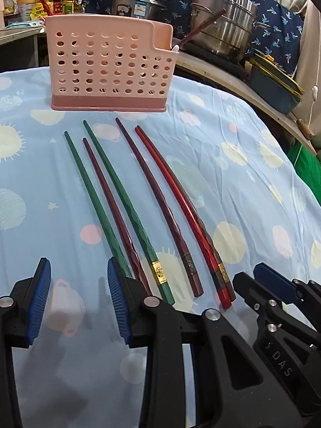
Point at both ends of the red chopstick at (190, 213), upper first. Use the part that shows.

(135, 127) and (230, 307)

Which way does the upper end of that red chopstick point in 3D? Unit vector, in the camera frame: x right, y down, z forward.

[-0.42, -0.84, 0.35]

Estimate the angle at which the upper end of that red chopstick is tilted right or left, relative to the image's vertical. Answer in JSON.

{"direction": "left", "degrees": 28}

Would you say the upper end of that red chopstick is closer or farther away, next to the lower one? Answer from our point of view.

Farther away

